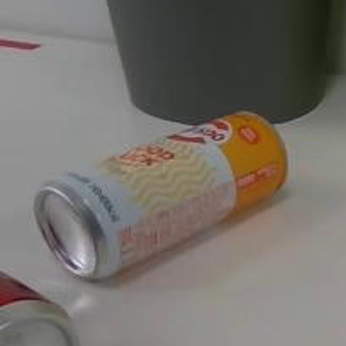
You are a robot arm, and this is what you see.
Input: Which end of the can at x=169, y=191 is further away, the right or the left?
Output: the right end
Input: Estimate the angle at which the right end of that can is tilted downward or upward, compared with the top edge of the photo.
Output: 26° upward
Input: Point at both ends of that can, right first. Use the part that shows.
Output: x=279, y=137 and x=51, y=249
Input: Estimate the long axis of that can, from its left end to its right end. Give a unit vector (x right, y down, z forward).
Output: x=0.74, y=-0.38, z=0.56
